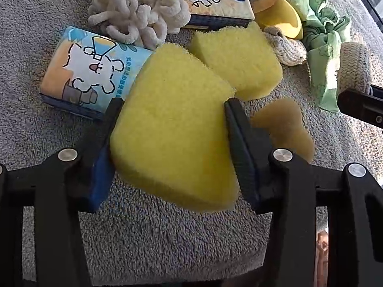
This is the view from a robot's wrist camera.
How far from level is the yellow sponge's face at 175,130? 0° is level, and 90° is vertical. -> 7 deg.
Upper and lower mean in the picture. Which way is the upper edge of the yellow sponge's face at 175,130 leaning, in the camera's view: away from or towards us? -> Away.
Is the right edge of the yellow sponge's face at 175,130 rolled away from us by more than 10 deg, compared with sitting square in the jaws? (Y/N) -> Y
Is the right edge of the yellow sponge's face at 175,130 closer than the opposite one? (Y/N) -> N
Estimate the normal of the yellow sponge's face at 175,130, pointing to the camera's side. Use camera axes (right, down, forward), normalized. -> (0.42, -0.32, -0.85)
